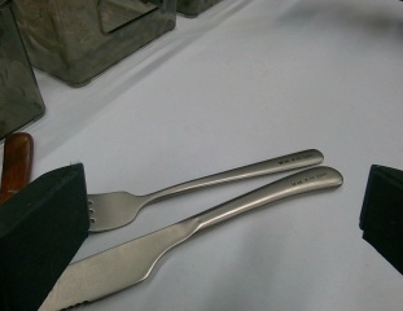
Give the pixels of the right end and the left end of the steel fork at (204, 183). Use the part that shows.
(321, 150) and (86, 215)

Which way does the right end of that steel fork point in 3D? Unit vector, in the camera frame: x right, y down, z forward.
x=0.92, y=-0.22, z=0.32

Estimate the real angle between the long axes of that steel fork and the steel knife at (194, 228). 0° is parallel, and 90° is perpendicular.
7 deg

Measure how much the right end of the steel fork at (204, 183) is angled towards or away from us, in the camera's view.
away by 21 deg

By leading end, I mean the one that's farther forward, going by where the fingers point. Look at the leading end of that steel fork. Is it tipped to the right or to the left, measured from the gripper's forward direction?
right

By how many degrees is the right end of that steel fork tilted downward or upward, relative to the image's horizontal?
up by 15 deg

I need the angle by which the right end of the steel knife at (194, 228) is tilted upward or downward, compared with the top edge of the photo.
up by 26 deg

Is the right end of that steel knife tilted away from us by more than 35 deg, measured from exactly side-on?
no

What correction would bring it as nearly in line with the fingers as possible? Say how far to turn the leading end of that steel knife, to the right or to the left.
turn it left by 62 deg

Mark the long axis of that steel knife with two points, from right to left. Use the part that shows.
(333, 162) and (36, 304)

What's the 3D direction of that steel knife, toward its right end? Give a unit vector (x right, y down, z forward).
x=0.87, y=-0.32, z=0.38

